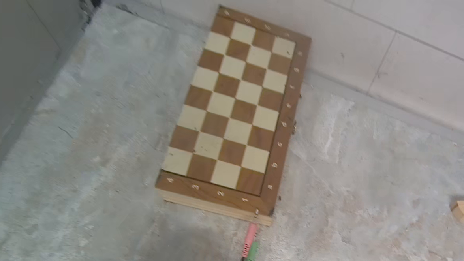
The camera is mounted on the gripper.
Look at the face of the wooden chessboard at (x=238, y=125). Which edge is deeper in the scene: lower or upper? Upper.
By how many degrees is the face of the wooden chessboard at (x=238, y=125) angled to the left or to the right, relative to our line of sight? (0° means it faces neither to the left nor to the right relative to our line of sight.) Left by 2 degrees.
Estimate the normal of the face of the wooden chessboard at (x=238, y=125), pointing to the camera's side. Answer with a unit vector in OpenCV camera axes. x=-0.04, y=-0.59, z=-0.80
